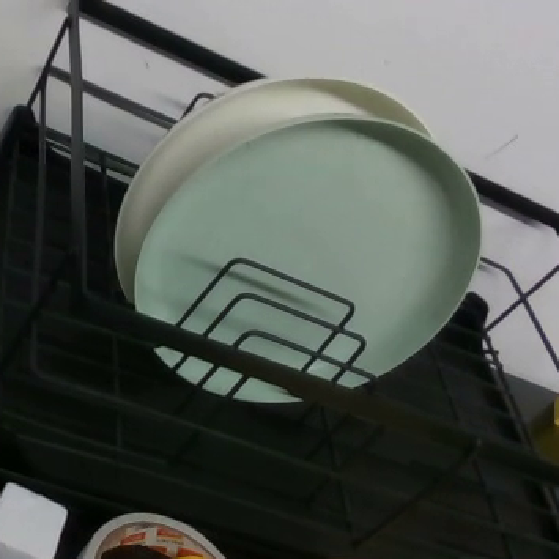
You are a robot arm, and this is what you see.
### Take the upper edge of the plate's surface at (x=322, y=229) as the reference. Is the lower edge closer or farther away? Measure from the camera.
farther away

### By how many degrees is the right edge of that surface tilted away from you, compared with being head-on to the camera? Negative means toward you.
13

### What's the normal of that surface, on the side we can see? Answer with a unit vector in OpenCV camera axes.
(0.16, 0.56, -0.81)

